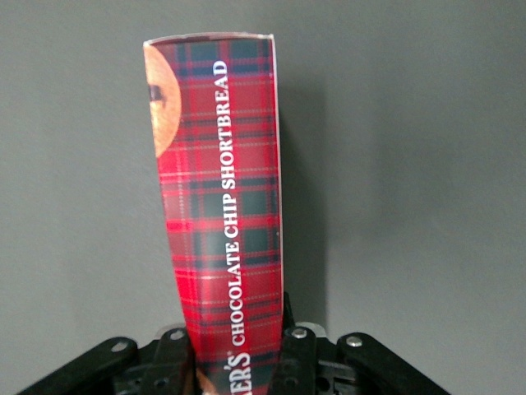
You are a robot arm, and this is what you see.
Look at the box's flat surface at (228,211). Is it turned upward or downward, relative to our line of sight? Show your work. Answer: Normal (right, down, forward): (0.09, 0.15, -0.98)
Result: downward
